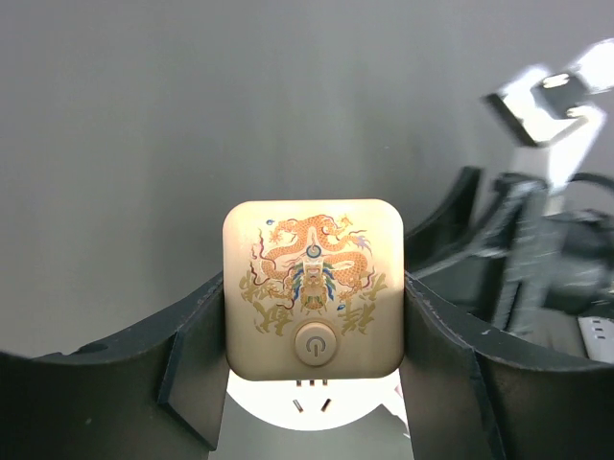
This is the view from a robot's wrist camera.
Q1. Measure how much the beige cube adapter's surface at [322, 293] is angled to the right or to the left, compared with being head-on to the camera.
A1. 5 degrees right

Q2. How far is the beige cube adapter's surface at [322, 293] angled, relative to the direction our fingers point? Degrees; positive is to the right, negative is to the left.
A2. 6

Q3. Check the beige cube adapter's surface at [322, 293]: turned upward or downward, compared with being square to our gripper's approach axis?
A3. Up

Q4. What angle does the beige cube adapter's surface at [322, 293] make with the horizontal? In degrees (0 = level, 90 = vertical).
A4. 18 degrees

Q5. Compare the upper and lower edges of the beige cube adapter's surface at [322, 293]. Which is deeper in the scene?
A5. Lower

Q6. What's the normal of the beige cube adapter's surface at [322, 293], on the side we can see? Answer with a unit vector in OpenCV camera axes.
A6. x=0.04, y=0.08, z=-1.00

